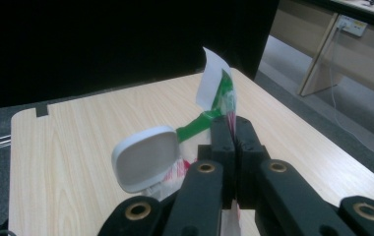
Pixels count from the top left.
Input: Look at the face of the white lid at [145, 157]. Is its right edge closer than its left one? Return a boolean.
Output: False
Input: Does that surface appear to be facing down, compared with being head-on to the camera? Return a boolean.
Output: True
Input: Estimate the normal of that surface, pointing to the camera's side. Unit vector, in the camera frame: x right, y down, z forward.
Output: (0.56, 0.58, -0.59)
